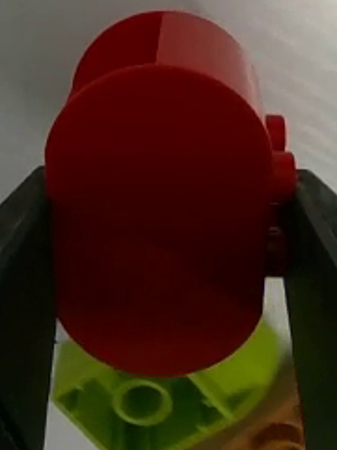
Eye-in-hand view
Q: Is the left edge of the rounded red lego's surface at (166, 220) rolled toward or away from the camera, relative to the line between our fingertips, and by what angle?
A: 3° away.
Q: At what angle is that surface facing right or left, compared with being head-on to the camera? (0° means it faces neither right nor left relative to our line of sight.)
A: 5° left.
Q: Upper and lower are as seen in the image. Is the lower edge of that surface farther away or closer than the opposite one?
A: Farther away.
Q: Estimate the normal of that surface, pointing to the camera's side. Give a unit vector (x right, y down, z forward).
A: x=-0.07, y=0.49, z=-0.87
